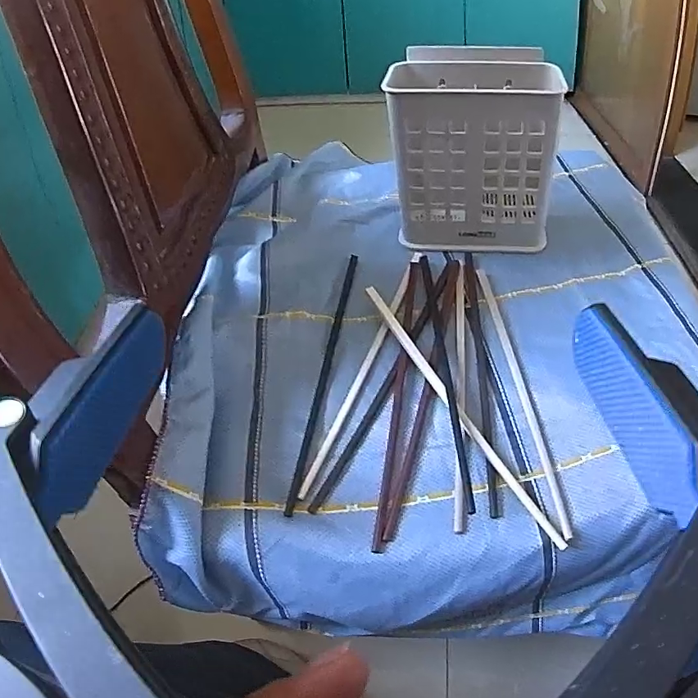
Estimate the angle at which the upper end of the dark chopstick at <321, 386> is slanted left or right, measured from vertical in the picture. 14 degrees right.
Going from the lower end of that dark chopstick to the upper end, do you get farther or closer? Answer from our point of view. Farther.
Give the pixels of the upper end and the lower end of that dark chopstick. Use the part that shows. <354, 254> and <288, 517>
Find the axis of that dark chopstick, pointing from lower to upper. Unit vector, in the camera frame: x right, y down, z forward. (0.17, -0.77, 0.62)
